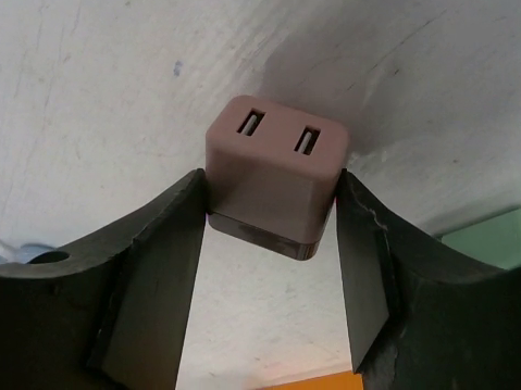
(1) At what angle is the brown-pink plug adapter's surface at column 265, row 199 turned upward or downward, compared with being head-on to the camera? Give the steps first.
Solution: Normal (right, down, forward): [-0.35, 0.65, -0.68]
Result: 44° down
